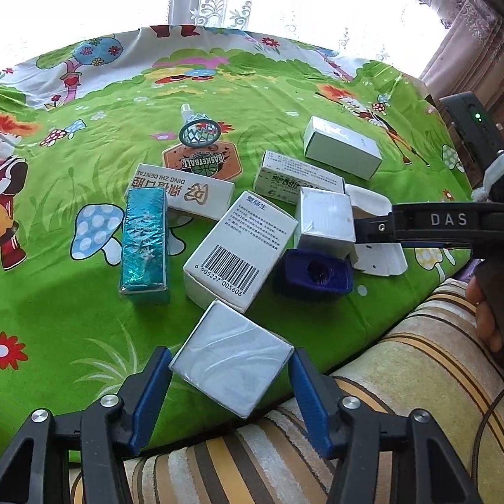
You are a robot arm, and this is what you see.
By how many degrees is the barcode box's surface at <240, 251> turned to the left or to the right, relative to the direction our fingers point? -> right by 9°
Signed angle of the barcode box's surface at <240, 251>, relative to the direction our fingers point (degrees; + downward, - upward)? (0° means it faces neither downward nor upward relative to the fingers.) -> -36
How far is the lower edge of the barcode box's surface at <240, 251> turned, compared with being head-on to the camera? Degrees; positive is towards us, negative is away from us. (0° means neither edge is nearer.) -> 28
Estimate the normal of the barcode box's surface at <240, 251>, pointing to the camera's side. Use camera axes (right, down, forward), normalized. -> [0.23, -0.46, -0.86]
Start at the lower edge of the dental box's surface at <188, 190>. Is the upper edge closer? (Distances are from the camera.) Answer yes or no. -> no
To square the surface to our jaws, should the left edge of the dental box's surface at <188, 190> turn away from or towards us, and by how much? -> turn it towards us by 2°
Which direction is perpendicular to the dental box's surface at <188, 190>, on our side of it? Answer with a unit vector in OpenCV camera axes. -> [0.07, -0.21, -0.97]
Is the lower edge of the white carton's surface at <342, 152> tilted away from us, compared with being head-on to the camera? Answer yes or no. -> yes
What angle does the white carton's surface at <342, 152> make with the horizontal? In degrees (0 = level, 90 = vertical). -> 87°
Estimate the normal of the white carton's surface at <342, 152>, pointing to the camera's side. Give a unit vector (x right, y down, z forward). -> [-0.14, 0.80, -0.58]
